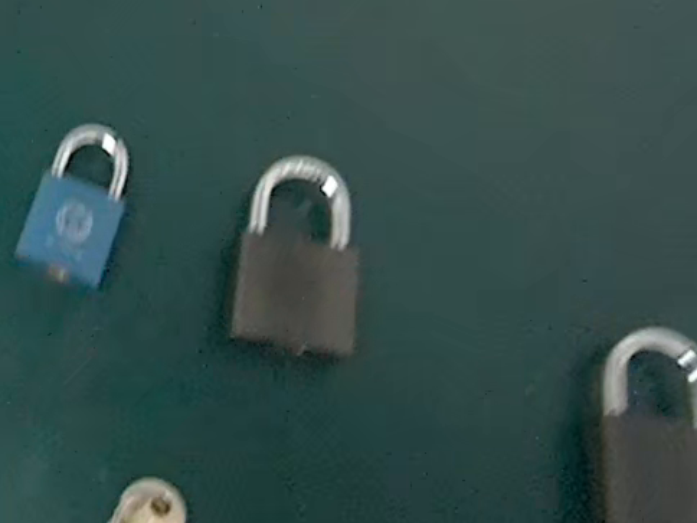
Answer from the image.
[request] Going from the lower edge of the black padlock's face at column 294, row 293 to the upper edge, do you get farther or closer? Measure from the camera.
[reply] farther
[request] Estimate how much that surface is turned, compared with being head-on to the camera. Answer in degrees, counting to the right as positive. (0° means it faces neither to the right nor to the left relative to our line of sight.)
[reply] 19
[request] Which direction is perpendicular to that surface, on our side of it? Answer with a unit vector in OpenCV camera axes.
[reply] x=0.36, y=-0.30, z=-0.88
